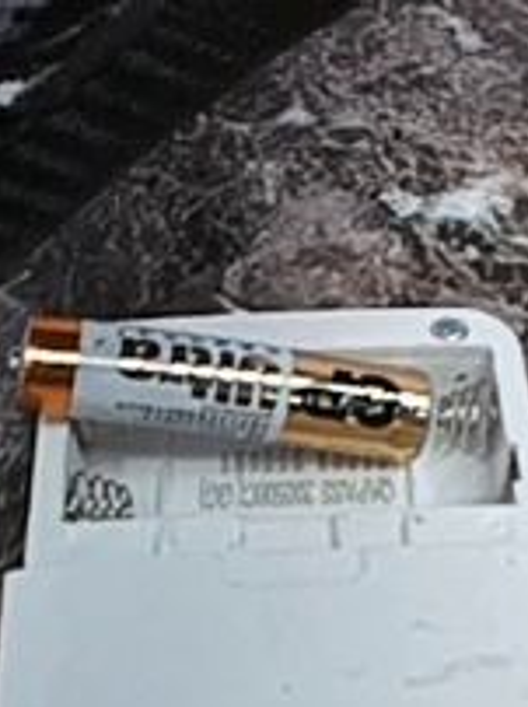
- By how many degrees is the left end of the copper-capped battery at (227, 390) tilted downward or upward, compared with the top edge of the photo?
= 9 degrees up
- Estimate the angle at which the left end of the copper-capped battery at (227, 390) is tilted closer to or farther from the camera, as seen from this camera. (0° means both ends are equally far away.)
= 3 degrees closer
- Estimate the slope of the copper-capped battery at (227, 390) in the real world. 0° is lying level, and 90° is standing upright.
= 11 degrees
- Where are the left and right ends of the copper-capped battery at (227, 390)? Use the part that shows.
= (21, 362) and (432, 427)
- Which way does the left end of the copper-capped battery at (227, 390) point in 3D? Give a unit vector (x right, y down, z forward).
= [-0.98, -0.17, -0.07]
